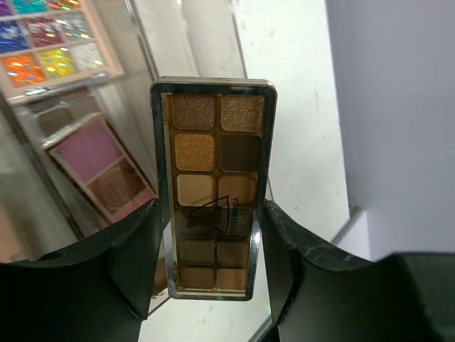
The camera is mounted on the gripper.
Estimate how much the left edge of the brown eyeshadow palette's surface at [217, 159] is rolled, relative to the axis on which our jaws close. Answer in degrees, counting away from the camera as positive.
-2
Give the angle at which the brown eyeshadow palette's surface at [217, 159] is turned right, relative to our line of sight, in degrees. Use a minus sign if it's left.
0
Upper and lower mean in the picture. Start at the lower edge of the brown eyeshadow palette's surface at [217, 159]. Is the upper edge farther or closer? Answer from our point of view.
Closer
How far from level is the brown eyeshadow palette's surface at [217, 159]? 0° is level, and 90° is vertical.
42 degrees
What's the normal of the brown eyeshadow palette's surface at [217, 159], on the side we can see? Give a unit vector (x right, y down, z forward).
[0.04, 0.46, -0.89]
